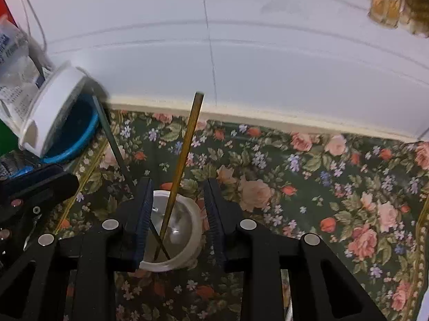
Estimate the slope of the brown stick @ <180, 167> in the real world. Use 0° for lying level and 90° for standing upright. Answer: 49°.
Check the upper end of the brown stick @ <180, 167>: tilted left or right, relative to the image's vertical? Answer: Right.
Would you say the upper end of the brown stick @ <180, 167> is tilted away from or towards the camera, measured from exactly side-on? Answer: Towards.
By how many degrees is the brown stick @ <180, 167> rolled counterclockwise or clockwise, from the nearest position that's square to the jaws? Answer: Clockwise by 13°.
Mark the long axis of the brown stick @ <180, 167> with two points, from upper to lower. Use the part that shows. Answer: <200, 92> and <160, 241>
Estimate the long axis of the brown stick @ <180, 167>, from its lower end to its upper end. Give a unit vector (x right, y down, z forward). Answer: (0.28, -0.89, -0.36)
